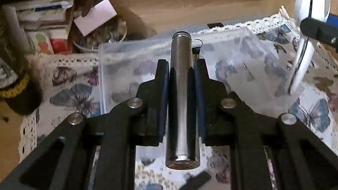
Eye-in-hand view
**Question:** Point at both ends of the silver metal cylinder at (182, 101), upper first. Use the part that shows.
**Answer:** (182, 31) and (183, 170)

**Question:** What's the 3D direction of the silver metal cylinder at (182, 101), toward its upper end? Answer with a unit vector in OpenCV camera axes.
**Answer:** (0.03, -0.91, 0.41)

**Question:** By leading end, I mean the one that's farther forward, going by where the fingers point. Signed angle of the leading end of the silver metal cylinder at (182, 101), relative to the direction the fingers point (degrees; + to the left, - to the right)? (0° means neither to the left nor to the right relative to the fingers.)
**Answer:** 0

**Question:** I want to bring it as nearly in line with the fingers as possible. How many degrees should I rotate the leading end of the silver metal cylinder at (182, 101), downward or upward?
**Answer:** Turn it 27° down

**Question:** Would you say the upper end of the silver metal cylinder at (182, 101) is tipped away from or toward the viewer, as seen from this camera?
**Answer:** Away

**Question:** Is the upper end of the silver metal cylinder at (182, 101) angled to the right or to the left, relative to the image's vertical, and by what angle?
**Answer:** 1° left

